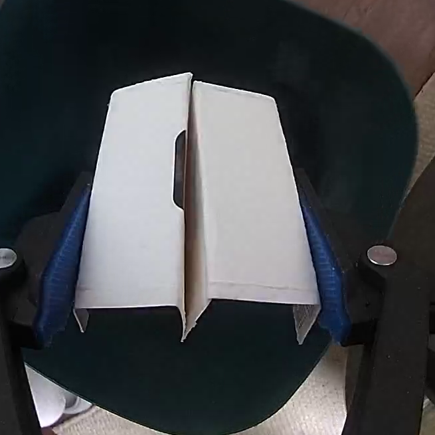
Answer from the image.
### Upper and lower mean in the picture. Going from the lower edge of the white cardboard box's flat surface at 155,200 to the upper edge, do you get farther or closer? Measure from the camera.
Farther.

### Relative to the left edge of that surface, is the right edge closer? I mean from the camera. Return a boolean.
True

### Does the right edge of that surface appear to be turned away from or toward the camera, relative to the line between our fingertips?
Toward the camera.

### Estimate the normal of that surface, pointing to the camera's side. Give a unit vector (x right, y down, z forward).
[-0.08, -0.41, -0.91]

